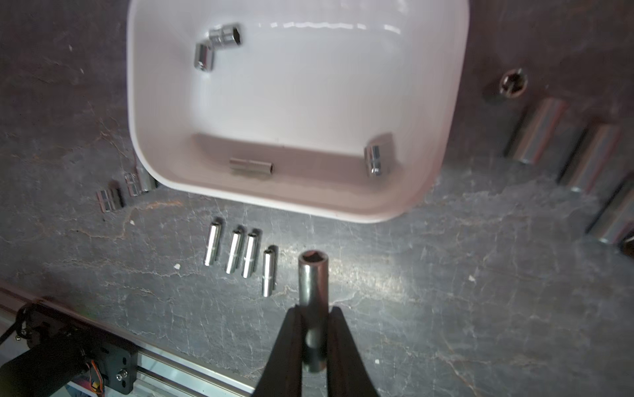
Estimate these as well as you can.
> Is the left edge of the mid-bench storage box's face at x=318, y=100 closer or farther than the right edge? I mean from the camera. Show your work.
Normal (right, down, forward): [-0.19, 0.15, -0.97]
Result: farther
